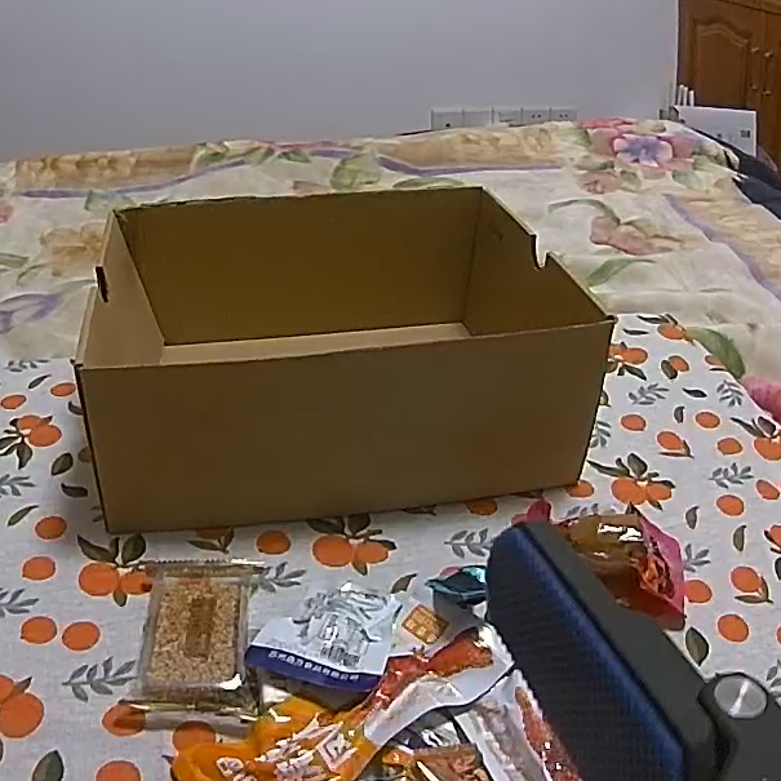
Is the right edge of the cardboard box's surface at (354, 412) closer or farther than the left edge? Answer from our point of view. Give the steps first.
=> Normal (right, down, forward): [0.25, 0.58, -0.78]
Result: Farther.
